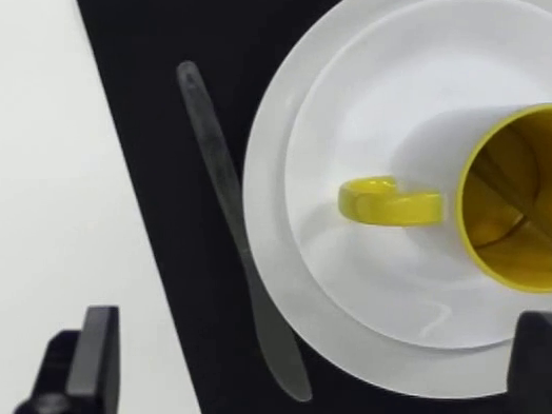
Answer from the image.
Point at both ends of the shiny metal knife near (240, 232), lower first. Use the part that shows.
(296, 404) and (184, 62)
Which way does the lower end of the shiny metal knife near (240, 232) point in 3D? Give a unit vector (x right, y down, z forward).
[0.30, 0.93, 0.20]
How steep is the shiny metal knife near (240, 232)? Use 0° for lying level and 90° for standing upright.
0 degrees
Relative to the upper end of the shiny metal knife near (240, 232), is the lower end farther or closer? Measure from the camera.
farther
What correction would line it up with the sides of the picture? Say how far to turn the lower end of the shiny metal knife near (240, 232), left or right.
turn it 18 degrees left
